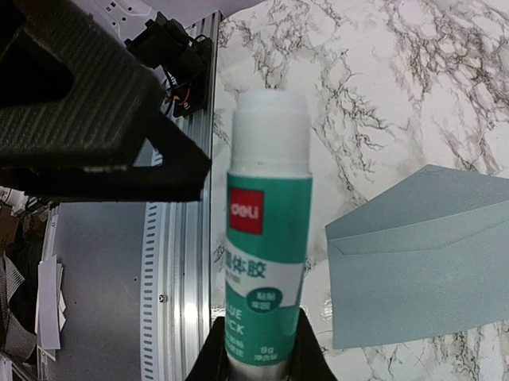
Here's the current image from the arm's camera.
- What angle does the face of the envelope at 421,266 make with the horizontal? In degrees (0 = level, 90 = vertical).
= 1 degree
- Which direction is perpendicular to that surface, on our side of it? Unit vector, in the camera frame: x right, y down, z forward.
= x=-0.44, y=-0.33, z=-0.84
